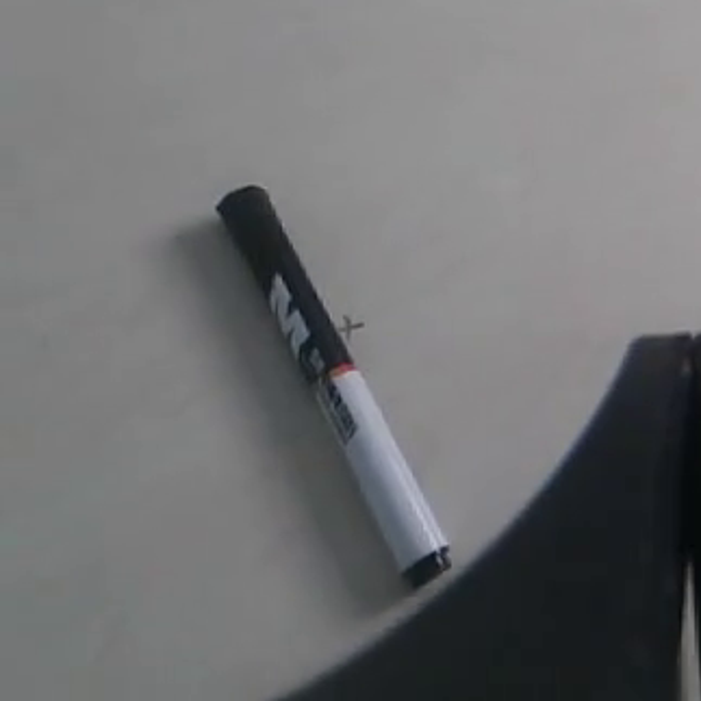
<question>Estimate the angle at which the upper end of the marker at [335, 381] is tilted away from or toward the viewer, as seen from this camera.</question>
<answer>15° away</answer>
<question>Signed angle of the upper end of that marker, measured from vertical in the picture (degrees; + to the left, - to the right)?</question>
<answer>27</answer>
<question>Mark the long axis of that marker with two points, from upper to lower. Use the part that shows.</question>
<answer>[236, 190] and [435, 577]</answer>
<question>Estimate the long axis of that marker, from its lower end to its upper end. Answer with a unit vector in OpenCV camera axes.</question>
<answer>x=-0.45, y=-0.85, z=0.27</answer>
